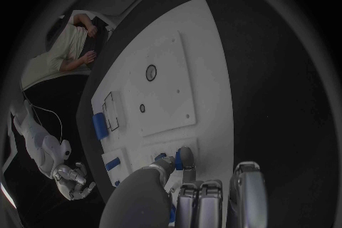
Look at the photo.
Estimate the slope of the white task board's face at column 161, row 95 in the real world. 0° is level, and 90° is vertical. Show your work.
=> Normal (right, down, forward): x=-0.49, y=0.02, z=-0.87
Up: x=-0.48, y=0.04, z=-0.87
Result: 1 degree
